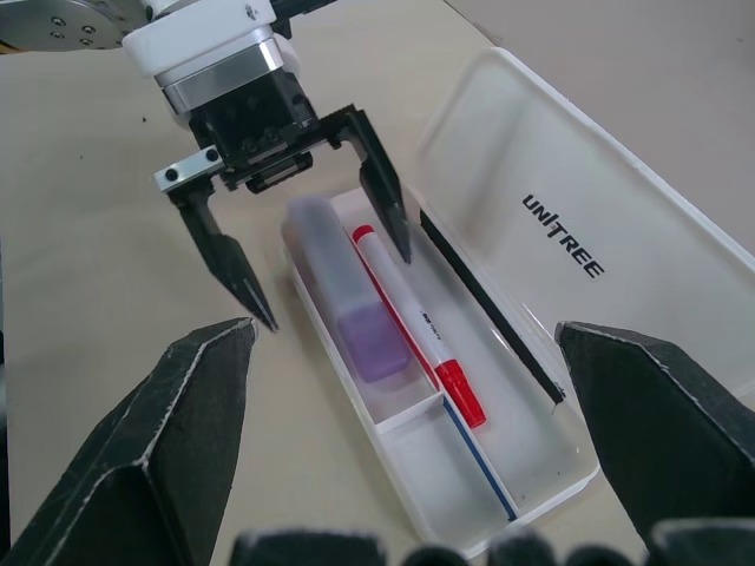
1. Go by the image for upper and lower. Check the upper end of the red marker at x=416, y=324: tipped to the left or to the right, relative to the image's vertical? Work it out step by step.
Ends: upper x=358, y=227; lower x=478, y=426
Result: Left.
